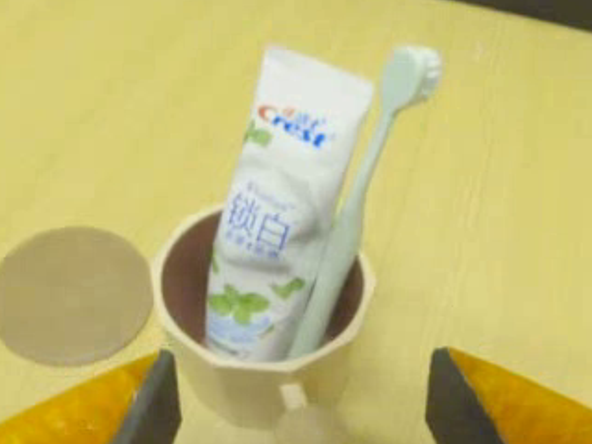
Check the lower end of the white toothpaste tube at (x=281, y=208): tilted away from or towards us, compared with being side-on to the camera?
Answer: Away
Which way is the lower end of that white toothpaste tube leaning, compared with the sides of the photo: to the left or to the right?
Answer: Left
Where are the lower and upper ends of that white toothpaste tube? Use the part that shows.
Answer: (x=242, y=359) and (x=321, y=56)
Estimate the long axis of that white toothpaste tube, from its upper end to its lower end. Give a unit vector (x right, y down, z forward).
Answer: (-0.21, 0.89, 0.39)
